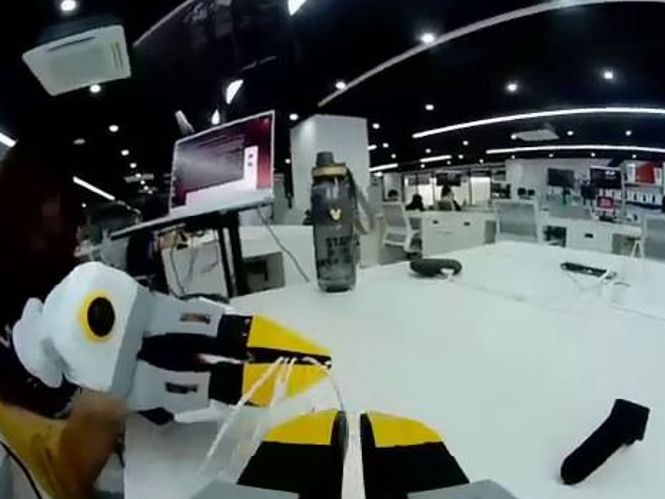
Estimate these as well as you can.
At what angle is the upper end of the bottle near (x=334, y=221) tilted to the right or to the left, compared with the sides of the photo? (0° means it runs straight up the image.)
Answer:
3° to the left
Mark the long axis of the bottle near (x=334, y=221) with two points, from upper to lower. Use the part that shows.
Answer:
(x=331, y=151) and (x=338, y=291)
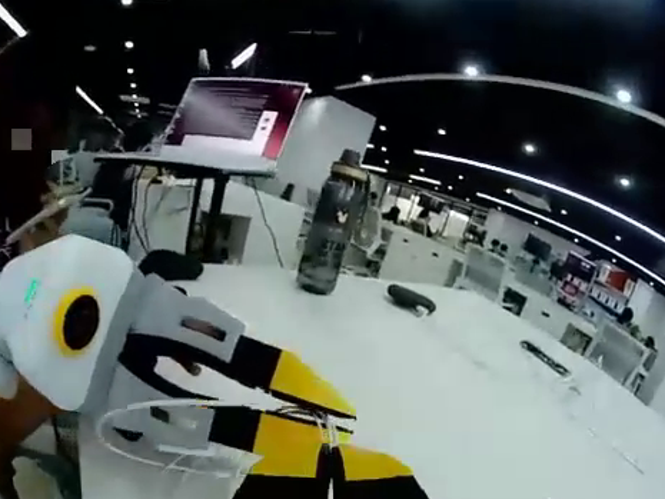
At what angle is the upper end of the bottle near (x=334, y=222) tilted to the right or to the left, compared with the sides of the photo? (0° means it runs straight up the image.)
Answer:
18° to the right
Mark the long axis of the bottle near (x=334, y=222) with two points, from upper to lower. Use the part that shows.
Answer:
(x=358, y=152) and (x=311, y=292)
